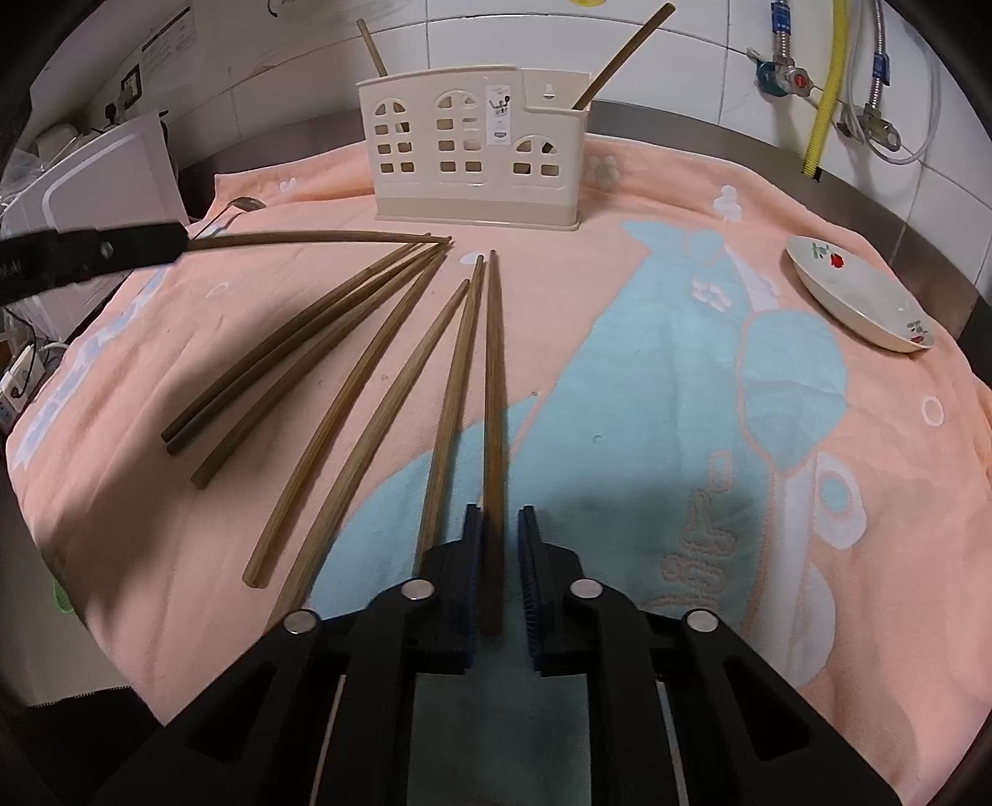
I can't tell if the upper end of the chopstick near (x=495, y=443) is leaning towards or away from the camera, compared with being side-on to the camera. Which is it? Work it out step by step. Ends: upper (x=495, y=250); lower (x=494, y=634)
Axis, lower to upper (right, down, forward): (0.00, -0.75, 0.67)
Result: Away.
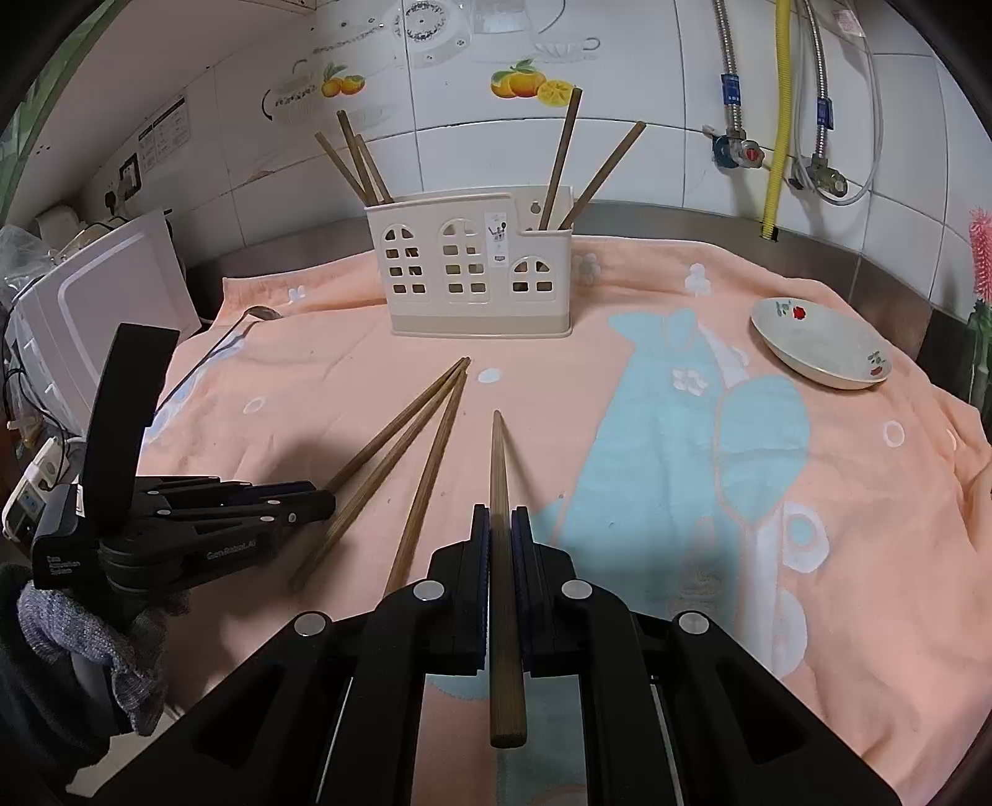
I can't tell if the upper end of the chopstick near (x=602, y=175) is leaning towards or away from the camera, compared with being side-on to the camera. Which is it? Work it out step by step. Ends: upper (x=643, y=121); lower (x=561, y=230)
Axis, lower to upper (right, down, forward): (0.39, -0.43, -0.81)
Result: Towards.
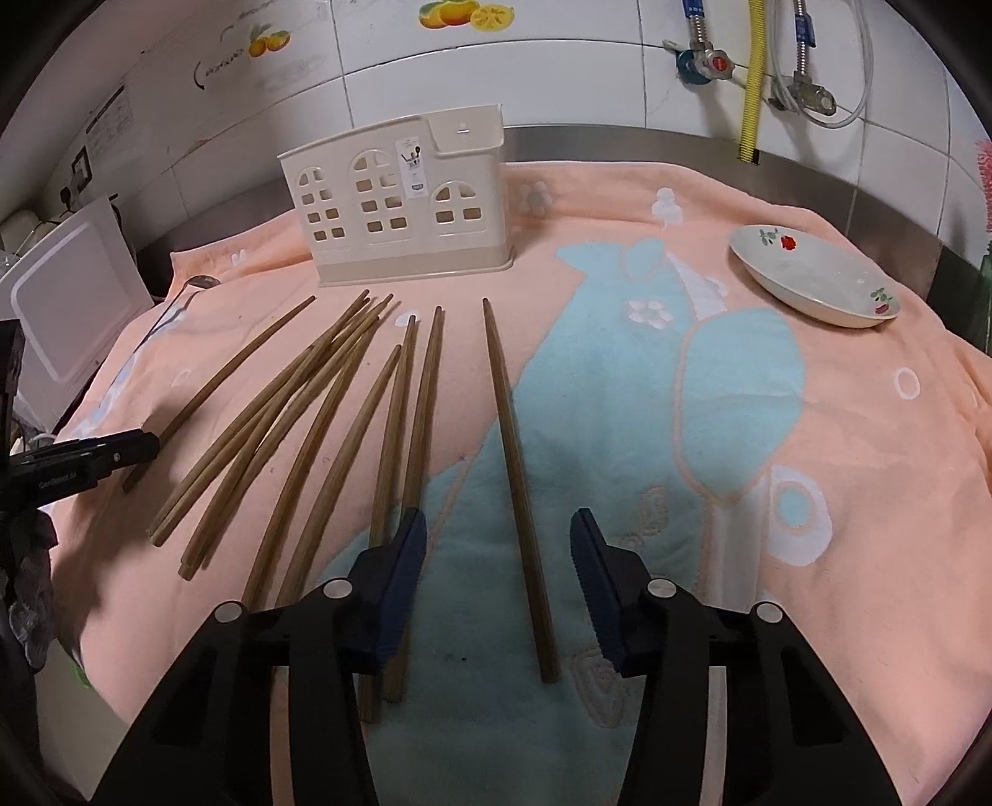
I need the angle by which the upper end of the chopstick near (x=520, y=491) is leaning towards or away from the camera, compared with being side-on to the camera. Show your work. Ends: upper (x=486, y=298); lower (x=551, y=683)
Axis, lower to upper (right, down, forward): (-0.10, -0.69, 0.72)
Result: 43 degrees away.
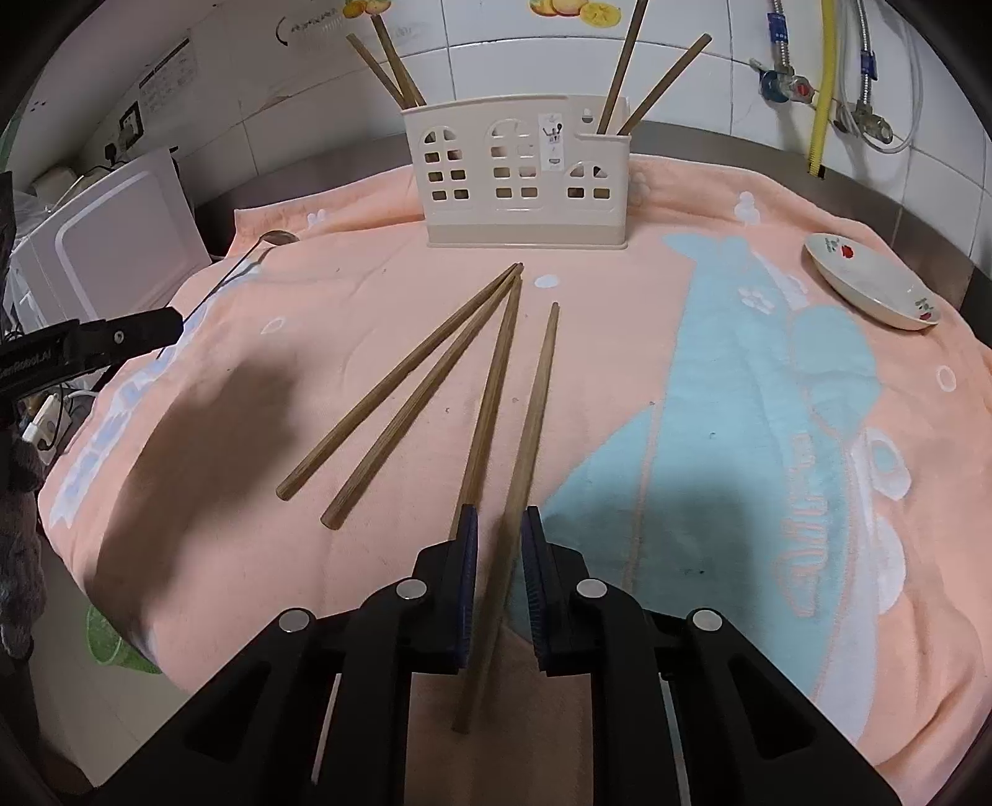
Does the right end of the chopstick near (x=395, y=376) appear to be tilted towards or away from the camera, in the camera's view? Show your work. Ends: right (x=521, y=263); left (x=280, y=498)
Axis, left to right (right, down, forward): (0.51, -0.65, 0.56)
Result: Away.
